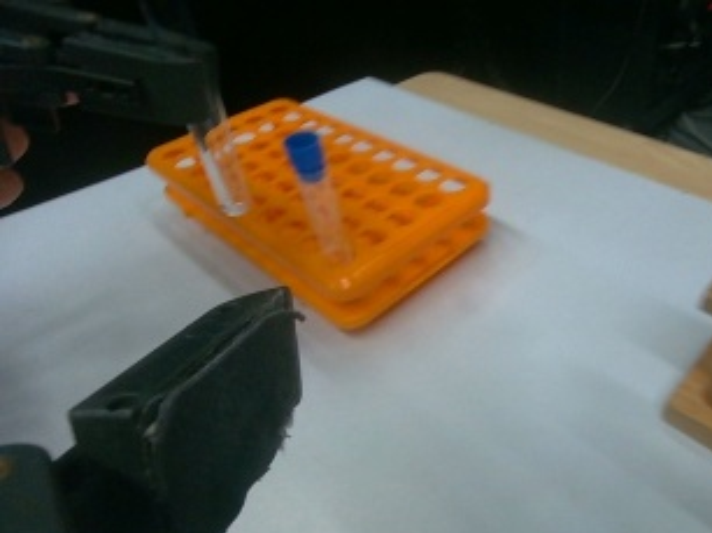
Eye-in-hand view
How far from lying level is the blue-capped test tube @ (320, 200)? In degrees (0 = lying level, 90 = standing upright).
85 degrees
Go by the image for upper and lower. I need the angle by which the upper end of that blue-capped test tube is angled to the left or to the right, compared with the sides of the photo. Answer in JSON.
{"direction": "left", "degrees": 17}
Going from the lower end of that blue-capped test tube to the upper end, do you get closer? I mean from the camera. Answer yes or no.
yes
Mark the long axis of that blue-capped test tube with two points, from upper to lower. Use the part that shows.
(299, 132) and (340, 264)
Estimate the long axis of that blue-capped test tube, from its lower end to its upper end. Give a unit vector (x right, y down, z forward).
x=-0.19, y=-0.70, z=-0.68
